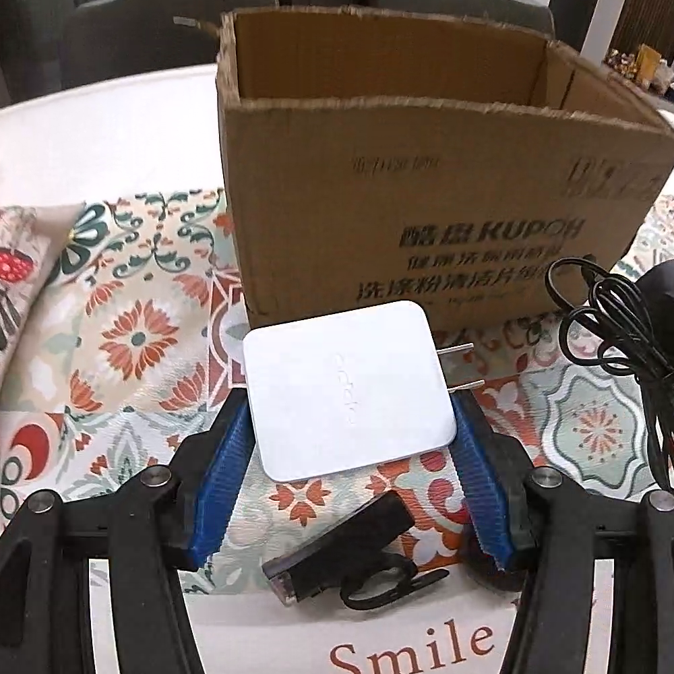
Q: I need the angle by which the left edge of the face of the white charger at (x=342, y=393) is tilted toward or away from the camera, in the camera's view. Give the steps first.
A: Normal (right, down, forward): x=-0.05, y=-0.33, z=-0.94
Result: 2° away from the camera.
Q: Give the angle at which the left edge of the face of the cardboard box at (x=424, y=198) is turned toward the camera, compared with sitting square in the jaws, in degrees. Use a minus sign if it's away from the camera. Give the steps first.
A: Normal (right, down, forward): x=0.18, y=0.84, z=-0.52
Line between the fingertips: x=1.00, y=0.01, z=-0.02
Result: 11
